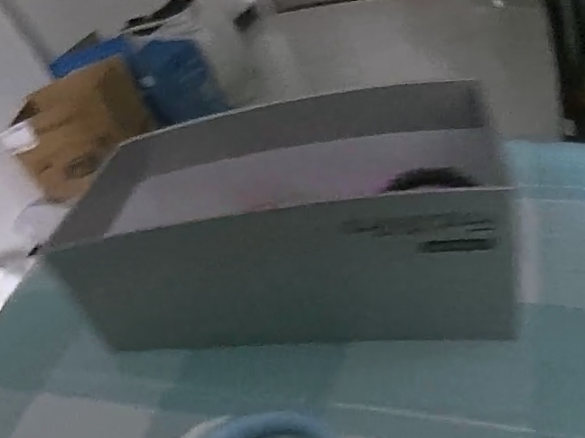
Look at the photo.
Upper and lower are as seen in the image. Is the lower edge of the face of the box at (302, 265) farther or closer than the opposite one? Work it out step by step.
Normal (right, down, forward): x=-0.17, y=0.57, z=-0.80
Result: Farther
